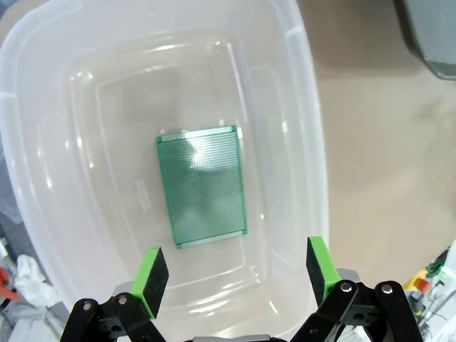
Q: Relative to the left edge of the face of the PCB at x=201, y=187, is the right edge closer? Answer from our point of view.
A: no
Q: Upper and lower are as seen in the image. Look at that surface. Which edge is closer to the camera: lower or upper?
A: upper
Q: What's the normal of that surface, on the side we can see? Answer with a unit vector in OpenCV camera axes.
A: [0.25, 0.18, -0.95]
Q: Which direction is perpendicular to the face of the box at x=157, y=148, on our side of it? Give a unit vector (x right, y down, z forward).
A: [0.24, 0.18, -0.95]
